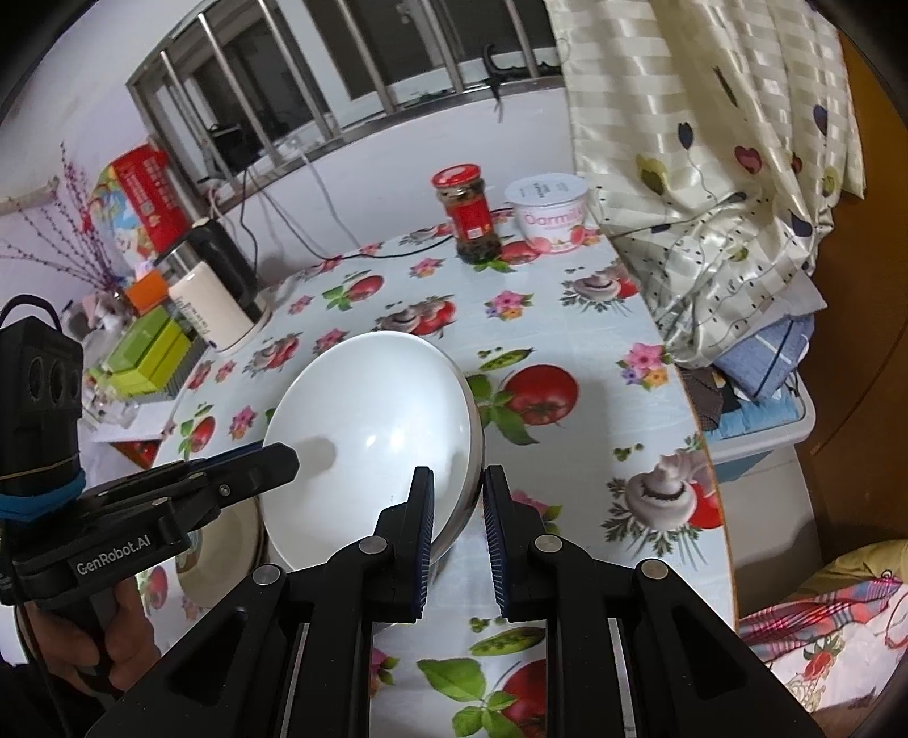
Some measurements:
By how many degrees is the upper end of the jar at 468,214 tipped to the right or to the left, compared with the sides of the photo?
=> left by 16 degrees
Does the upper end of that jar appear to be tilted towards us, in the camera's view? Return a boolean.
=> true
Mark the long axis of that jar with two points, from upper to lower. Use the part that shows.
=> 454,166 and 482,263
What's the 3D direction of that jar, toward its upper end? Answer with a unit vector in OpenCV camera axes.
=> (-0.26, -0.63, -0.73)
